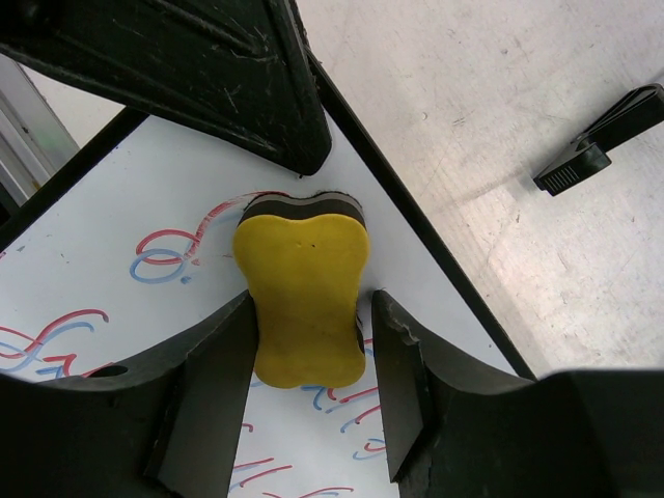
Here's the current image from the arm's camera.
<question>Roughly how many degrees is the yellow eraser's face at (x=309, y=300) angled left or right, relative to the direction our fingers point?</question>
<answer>right by 1°</answer>
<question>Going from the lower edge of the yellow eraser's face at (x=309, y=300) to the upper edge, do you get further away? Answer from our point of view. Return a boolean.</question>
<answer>false</answer>
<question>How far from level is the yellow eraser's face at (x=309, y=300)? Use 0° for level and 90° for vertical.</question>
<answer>22°</answer>
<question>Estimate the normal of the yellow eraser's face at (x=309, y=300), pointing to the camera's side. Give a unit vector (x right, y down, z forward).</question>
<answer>x=0.02, y=0.47, z=-0.88</answer>
